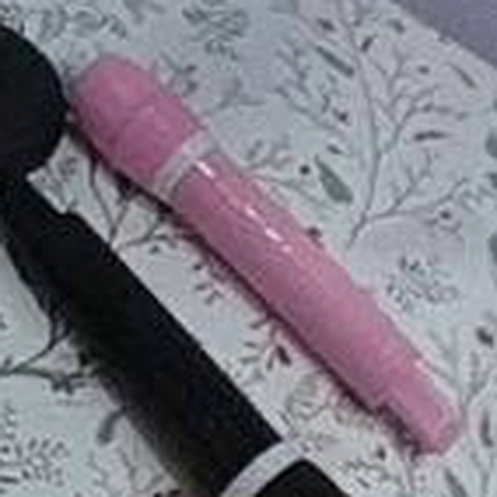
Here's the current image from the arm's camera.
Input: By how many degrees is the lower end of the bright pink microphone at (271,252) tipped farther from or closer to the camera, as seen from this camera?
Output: 8 degrees closer to the camera.
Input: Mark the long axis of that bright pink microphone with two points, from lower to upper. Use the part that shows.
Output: (452,443) and (82,72)
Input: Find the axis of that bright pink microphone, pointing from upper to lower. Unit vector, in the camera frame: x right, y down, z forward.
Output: x=0.72, y=0.68, z=-0.15
